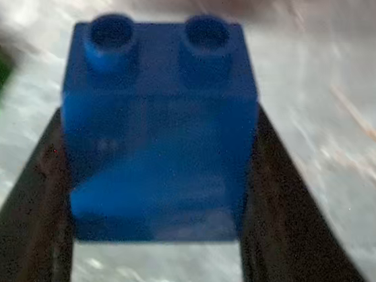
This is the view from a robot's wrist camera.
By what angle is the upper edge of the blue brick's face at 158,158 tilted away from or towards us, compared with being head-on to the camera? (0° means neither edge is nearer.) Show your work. Normal (right, down, forward): x=0.04, y=0.74, z=-0.67
Result: Towards by 49°.
